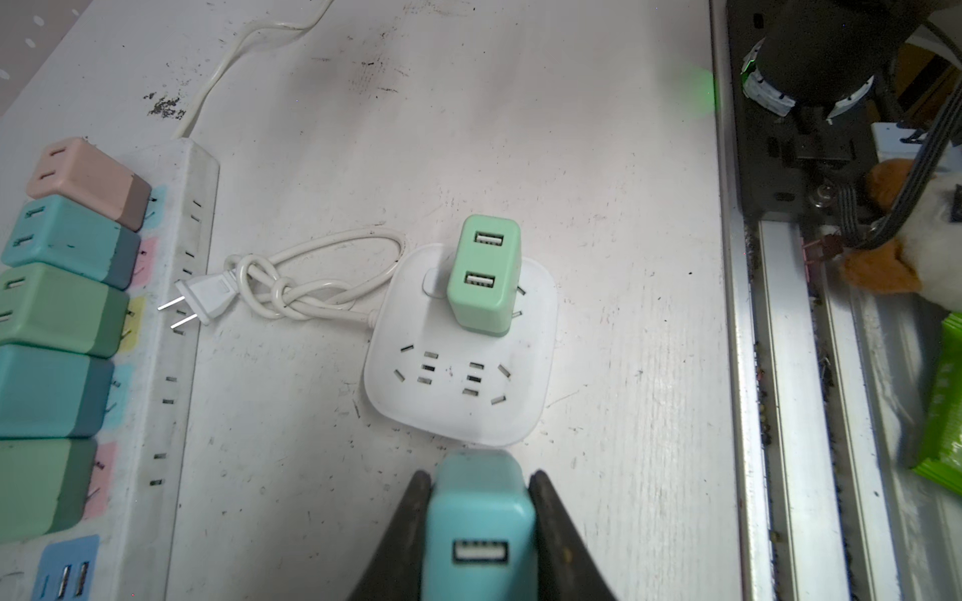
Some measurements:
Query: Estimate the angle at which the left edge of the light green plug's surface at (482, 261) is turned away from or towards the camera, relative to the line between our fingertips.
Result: 9 degrees away.
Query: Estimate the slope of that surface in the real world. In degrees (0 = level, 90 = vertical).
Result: 2 degrees.
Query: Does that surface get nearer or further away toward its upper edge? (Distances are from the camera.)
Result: Further away.
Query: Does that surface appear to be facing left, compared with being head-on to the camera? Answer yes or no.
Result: Yes.
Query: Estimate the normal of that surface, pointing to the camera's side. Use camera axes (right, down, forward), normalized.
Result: [-0.15, -0.30, -0.94]
